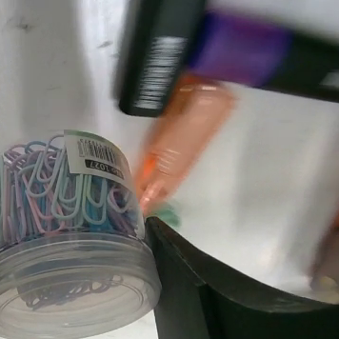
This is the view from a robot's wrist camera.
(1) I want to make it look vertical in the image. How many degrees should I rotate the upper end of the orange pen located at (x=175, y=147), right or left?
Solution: turn it left by 31 deg
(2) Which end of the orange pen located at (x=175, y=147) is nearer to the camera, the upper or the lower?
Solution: the upper end
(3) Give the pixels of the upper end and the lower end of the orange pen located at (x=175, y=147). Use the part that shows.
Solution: (x=214, y=81) and (x=138, y=209)
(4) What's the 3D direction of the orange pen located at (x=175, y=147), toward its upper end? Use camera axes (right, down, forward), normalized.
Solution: x=0.44, y=-0.73, z=-0.52
